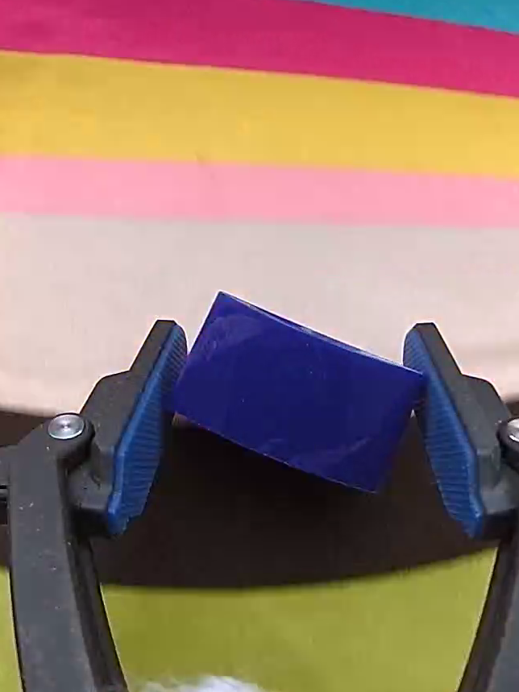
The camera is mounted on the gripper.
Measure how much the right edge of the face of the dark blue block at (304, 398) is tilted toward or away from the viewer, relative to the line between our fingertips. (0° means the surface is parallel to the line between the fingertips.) Toward by 1°.
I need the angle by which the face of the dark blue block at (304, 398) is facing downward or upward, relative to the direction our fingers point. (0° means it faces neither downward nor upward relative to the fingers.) Up by 30°.
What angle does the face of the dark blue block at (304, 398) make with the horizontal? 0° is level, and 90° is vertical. 22°.
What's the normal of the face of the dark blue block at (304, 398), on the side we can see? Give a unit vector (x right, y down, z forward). x=-0.07, y=0.04, z=-1.00
